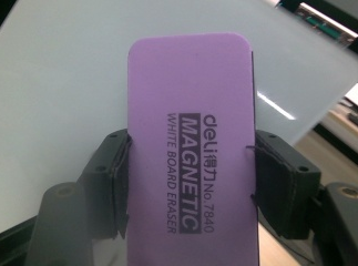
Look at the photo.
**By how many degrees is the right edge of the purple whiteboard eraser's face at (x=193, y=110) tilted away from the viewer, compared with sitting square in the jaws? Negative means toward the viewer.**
-7

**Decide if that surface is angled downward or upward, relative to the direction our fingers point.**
upward

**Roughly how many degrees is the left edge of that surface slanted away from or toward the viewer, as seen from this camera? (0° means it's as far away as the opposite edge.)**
1° away from the viewer

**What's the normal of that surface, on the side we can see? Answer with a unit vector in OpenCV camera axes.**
x=-0.07, y=-0.12, z=-0.99

